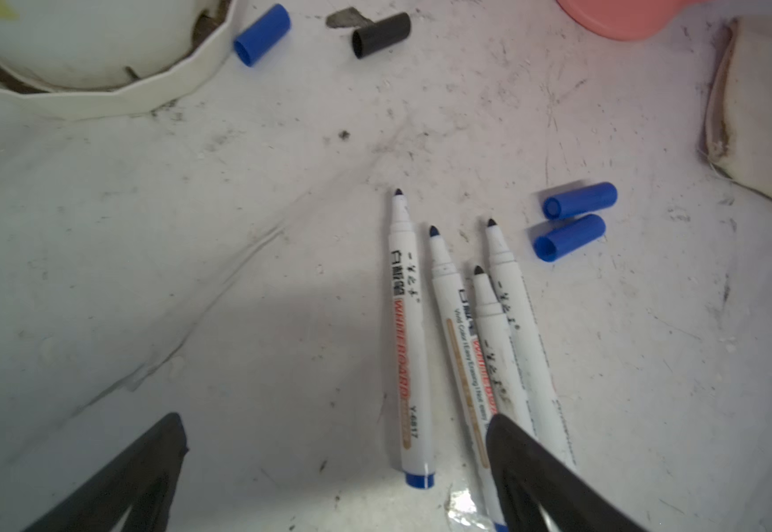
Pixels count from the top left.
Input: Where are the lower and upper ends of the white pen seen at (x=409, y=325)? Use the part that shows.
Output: (x=421, y=488) and (x=398, y=188)
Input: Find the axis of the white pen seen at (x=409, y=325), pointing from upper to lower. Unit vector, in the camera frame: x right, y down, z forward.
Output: [0.06, 0.97, -0.25]
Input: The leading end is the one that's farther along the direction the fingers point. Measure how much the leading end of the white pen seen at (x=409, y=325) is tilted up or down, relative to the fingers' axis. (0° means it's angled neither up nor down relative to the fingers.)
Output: Up by 48°
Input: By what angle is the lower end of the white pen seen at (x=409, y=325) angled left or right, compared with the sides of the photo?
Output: Right by 4°
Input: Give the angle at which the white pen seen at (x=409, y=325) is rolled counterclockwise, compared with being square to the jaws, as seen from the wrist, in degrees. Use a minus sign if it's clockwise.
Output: 1
